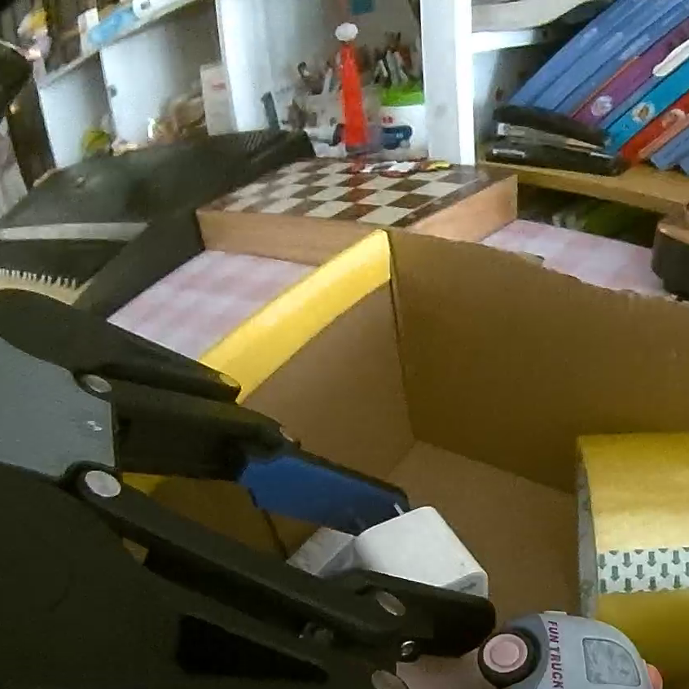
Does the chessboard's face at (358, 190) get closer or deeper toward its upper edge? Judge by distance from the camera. deeper
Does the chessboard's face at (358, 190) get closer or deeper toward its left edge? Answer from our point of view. deeper
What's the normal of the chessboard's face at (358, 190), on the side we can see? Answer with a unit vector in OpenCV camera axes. (-0.23, -0.82, -0.52)
